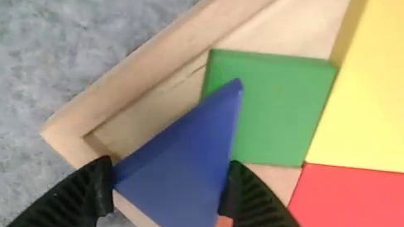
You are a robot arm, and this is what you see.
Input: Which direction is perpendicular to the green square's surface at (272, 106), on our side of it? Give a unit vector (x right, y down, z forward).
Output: [0.18, 0.54, -0.82]
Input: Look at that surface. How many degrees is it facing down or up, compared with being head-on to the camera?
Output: down by 34 degrees
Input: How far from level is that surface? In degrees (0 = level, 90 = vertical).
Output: 3 degrees
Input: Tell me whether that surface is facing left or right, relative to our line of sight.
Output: right
